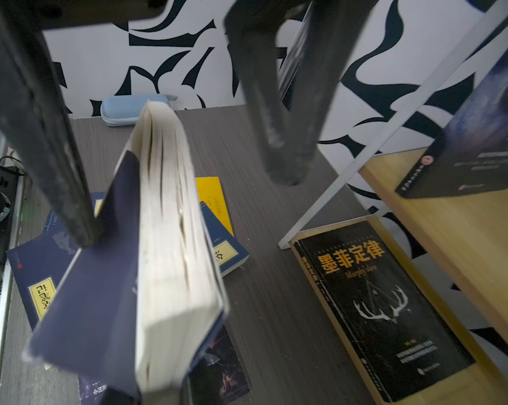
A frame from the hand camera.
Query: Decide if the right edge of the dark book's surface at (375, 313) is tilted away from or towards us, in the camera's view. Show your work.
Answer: Normal (right, down, forward): [0.33, -0.56, -0.76]
Result: away from us
